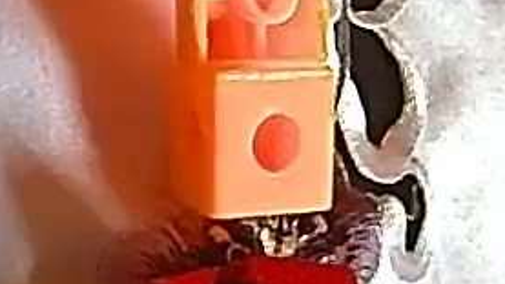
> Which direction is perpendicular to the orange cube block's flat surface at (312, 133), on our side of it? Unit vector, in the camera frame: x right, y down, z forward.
[0.54, 0.07, -0.84]
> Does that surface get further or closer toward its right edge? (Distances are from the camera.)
Further.
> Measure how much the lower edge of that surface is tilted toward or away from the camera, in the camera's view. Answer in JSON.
{"direction": "away", "degrees": 4}
